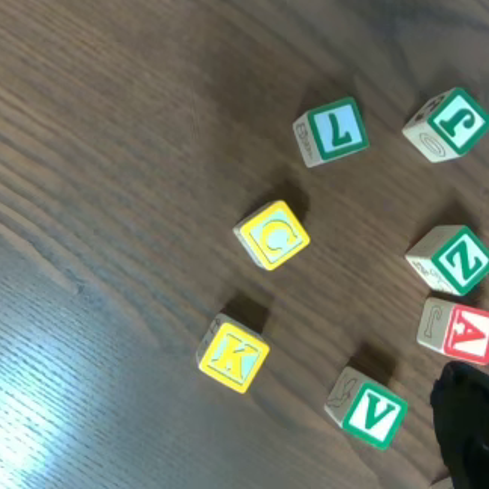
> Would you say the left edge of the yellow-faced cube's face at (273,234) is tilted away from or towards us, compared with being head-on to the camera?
towards us
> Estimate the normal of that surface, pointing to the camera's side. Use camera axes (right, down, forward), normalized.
(0.15, 0.04, -0.99)
